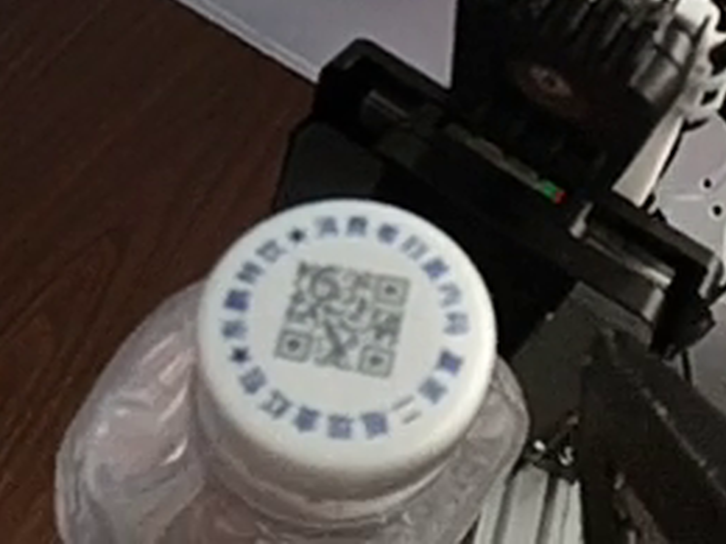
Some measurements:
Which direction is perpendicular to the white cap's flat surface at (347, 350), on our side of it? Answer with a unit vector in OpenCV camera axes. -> (0.12, -0.41, -0.90)
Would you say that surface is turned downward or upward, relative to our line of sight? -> Up.
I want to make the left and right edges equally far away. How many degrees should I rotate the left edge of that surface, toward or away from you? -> Turn it 6° away from me.
